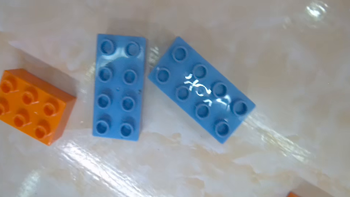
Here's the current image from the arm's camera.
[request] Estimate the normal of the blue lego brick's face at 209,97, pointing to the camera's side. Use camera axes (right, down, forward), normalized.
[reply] x=0.01, y=0.13, z=-0.99
